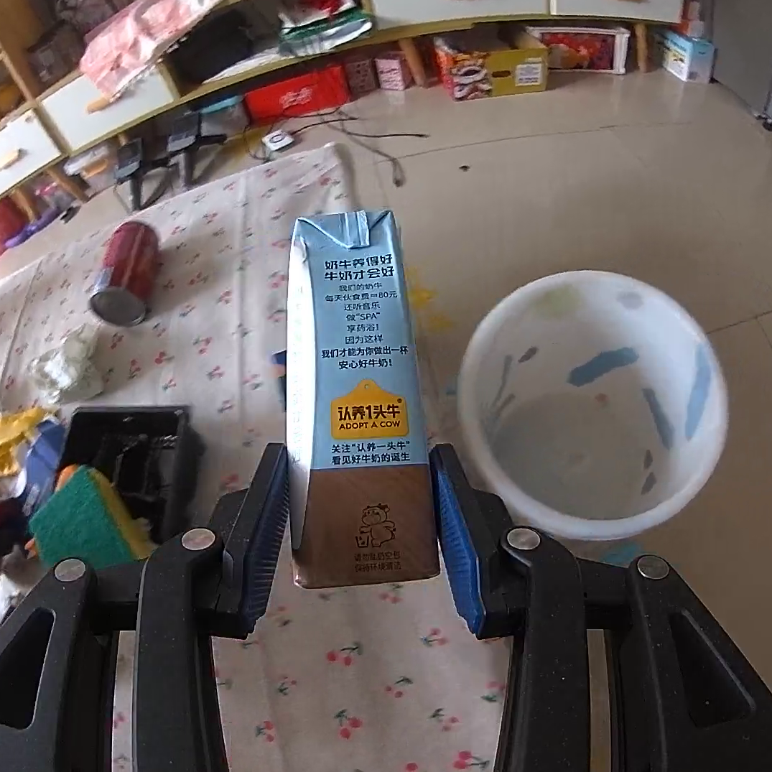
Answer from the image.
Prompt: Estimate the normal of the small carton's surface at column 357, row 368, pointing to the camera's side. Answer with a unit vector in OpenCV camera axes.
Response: x=-0.06, y=-0.30, z=-0.95

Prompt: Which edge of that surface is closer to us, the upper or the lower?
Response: the lower edge

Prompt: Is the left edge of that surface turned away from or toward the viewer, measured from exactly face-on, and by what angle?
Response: away from the viewer by 7 deg

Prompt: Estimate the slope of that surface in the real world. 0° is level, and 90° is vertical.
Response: 11 deg

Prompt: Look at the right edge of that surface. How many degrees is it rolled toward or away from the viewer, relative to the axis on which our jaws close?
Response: toward the viewer by 6 deg

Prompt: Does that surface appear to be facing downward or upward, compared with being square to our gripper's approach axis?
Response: upward

